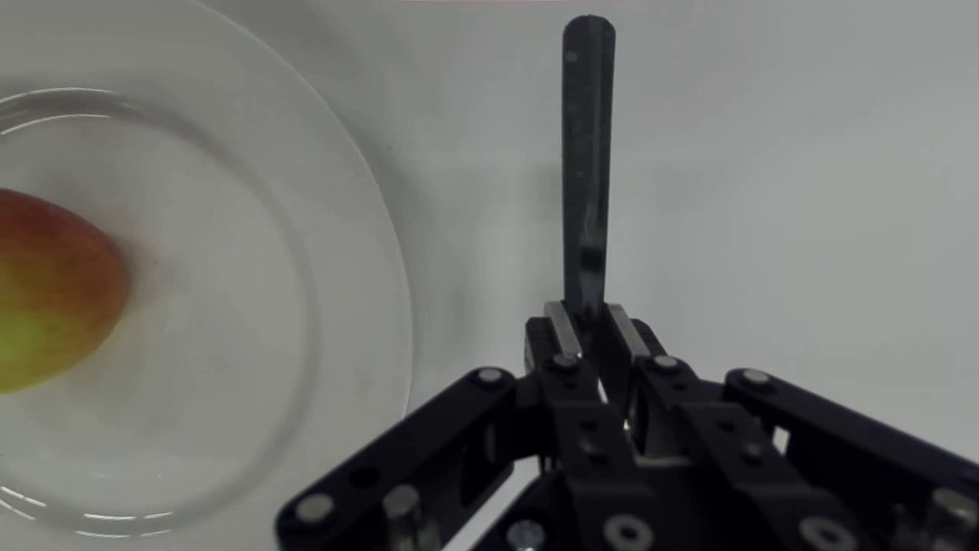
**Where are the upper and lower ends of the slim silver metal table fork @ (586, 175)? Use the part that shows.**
(589, 15) and (583, 320)

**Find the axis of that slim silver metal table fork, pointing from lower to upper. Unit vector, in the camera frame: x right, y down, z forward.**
x=0.00, y=-0.99, z=-0.12

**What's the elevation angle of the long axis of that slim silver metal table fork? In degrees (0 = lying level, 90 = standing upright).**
0 deg

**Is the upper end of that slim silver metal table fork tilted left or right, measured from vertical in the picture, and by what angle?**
1 deg right

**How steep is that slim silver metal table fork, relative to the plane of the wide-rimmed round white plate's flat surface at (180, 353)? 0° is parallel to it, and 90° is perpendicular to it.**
0 deg

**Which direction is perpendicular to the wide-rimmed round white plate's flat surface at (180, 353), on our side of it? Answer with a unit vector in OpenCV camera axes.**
x=-0.02, y=0.13, z=-0.99

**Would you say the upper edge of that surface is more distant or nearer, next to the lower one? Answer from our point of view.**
nearer

